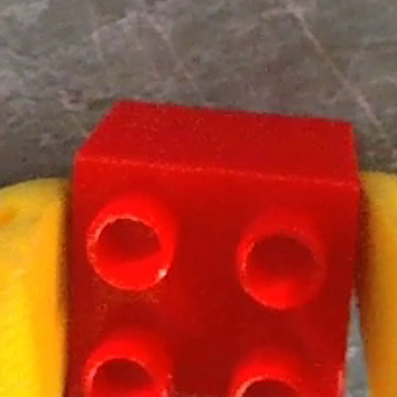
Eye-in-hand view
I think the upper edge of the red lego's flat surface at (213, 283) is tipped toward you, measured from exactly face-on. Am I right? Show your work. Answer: Normal (right, down, forward): [-0.11, 0.36, -0.93]
Result: Yes
